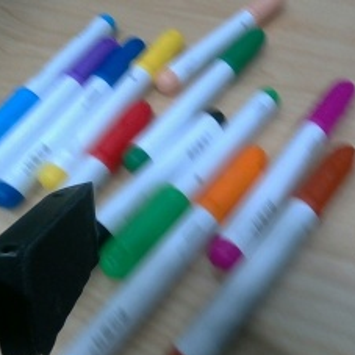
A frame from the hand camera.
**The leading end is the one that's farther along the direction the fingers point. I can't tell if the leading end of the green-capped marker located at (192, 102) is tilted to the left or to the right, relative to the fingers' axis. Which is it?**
Right.

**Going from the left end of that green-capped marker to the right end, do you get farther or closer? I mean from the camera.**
Farther.

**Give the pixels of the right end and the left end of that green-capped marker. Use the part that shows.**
(263, 32) and (126, 167)

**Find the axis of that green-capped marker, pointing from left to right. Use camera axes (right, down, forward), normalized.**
x=0.60, y=-0.68, z=0.43

